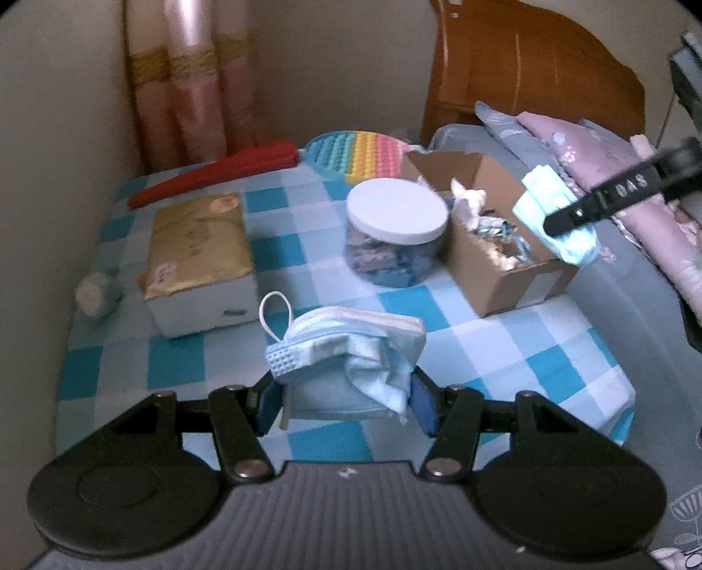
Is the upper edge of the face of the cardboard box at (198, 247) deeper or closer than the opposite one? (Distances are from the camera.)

deeper

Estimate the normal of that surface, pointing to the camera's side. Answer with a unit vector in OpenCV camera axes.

[0.09, -0.68, -0.73]

